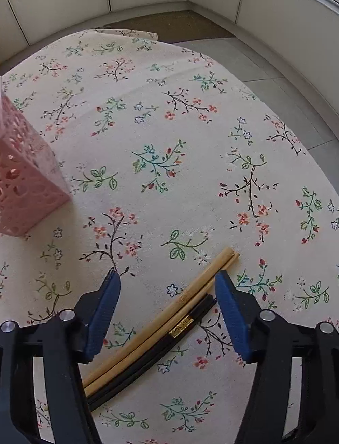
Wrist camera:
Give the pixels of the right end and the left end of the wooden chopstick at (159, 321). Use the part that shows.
(231, 248) and (82, 384)
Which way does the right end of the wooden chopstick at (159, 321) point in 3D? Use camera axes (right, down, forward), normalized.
(0.70, -0.70, 0.14)
